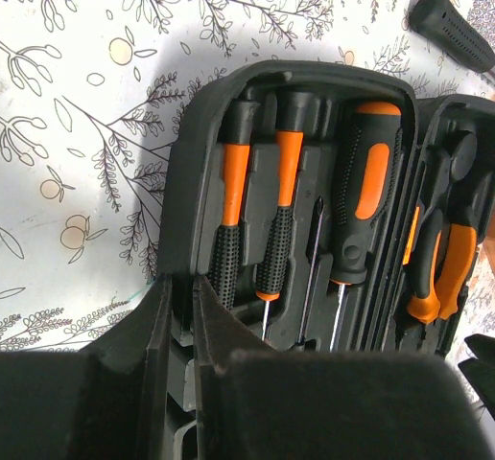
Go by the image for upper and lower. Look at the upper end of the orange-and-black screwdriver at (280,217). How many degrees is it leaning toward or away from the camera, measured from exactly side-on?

Toward by 13°.

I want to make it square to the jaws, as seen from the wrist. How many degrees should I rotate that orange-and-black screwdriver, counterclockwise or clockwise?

Turn it counterclockwise by 5°.

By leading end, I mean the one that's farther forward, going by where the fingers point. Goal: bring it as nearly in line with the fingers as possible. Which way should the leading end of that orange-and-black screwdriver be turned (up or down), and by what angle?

Turn it down by 56°.

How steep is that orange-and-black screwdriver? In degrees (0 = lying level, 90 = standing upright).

1°.

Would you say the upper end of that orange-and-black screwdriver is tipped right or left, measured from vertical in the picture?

Right.

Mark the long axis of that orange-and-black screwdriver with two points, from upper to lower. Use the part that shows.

(298,91) and (262,338)

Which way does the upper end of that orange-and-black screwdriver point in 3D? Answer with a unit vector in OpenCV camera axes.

(0.12, -0.96, -0.24)

